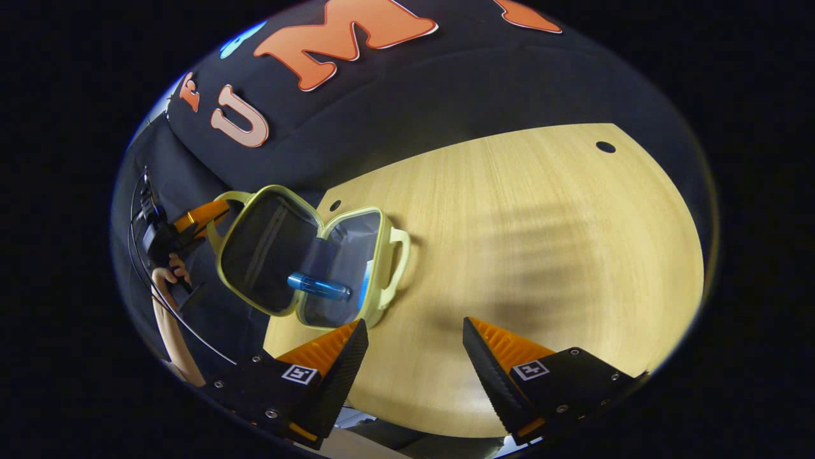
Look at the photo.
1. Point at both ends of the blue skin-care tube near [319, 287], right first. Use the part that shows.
[351, 296] and [287, 277]
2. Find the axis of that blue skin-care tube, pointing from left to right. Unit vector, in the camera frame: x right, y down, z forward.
(0.93, 0.30, 0.19)
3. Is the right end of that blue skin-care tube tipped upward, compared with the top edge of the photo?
no
